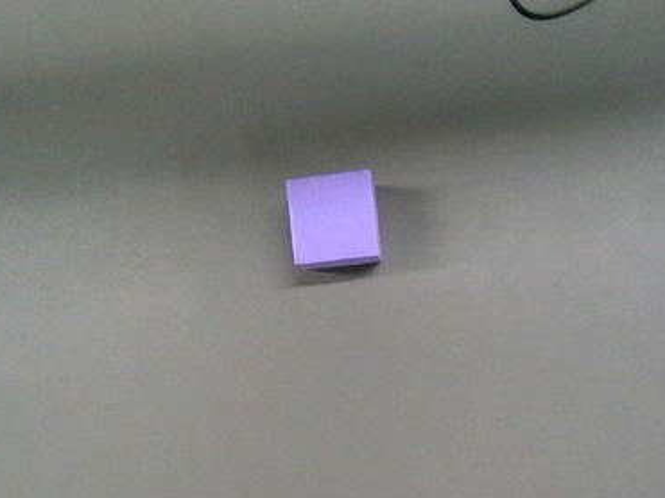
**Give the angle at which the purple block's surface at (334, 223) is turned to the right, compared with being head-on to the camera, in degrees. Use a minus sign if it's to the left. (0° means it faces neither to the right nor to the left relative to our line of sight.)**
-3

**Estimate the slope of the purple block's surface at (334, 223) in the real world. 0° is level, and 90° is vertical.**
5 degrees.

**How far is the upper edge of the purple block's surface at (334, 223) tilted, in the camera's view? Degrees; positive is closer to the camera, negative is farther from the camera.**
-4

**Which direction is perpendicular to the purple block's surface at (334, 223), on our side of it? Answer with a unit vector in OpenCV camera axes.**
(-0.06, -0.03, -1.00)

